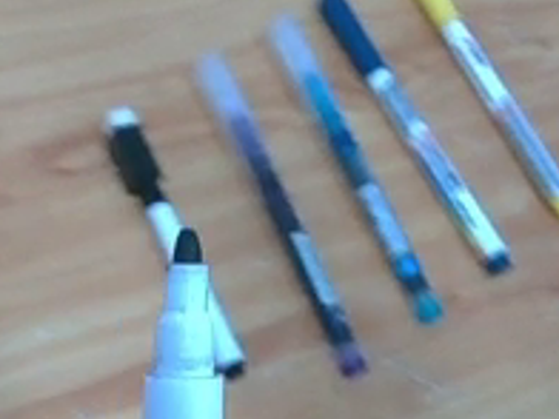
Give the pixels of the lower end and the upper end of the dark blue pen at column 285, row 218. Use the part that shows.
column 360, row 373 and column 205, row 56
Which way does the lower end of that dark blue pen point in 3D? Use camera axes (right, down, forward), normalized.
[0.42, 0.84, -0.34]
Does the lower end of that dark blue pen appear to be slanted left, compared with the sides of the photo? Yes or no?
no
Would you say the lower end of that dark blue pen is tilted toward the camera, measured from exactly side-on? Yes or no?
yes
